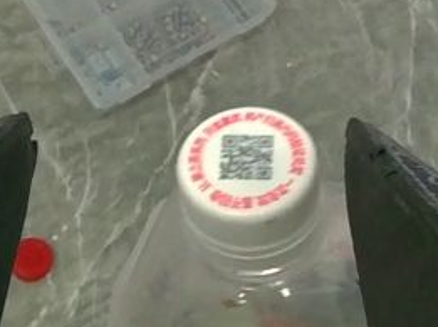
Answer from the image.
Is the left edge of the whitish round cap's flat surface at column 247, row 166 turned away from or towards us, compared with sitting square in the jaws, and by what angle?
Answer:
away by 7 degrees
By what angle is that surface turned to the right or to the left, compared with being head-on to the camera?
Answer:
left by 5 degrees
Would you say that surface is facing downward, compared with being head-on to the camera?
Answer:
nope
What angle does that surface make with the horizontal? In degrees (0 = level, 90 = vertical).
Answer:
26 degrees
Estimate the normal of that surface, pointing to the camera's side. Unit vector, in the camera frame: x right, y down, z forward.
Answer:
[-0.12, -0.46, -0.88]
